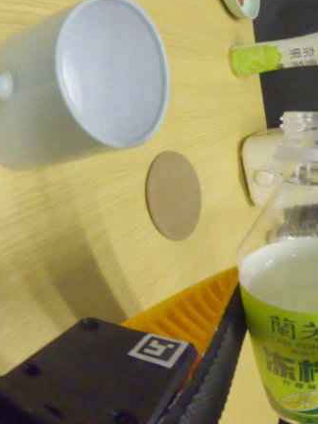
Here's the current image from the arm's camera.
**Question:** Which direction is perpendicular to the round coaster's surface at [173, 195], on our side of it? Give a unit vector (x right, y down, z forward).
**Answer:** (0.85, -0.04, -0.52)

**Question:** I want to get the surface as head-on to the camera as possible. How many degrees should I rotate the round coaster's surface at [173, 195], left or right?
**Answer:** turn it 62° left

